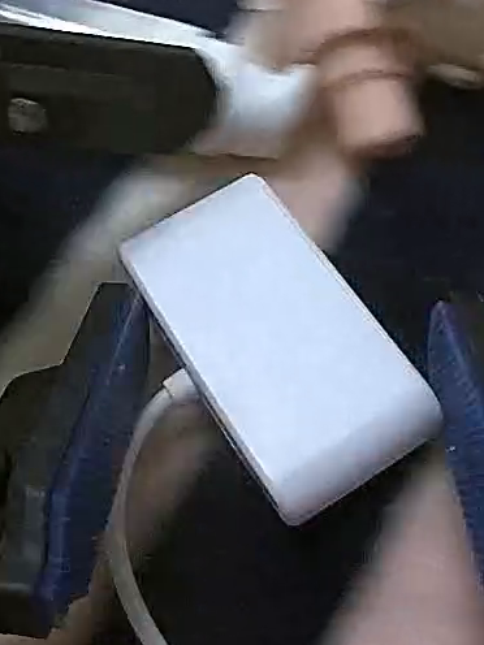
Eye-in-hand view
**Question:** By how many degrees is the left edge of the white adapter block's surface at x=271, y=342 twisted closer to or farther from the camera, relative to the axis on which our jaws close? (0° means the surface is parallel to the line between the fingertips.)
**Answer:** Farther from the camera by 6 deg

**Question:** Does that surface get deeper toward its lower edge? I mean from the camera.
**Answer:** No

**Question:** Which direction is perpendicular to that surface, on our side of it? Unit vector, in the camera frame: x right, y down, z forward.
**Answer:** x=-0.13, y=-0.42, z=-0.90

